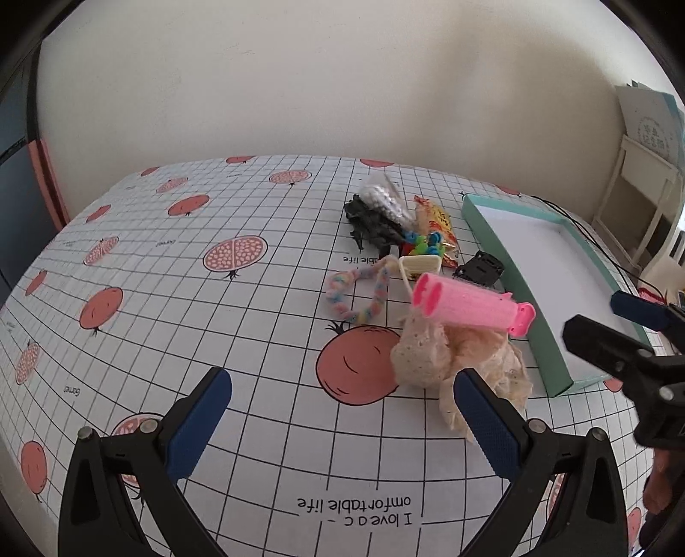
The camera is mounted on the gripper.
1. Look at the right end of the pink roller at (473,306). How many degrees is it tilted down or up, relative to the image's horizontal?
15 degrees down
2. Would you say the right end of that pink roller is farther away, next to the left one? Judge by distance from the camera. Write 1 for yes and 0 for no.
1
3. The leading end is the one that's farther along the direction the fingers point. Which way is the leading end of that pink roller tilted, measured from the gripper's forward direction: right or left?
right
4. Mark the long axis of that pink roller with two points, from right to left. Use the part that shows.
(533,322) and (413,291)
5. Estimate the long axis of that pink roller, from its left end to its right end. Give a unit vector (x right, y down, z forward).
[0.91, 0.21, 0.35]
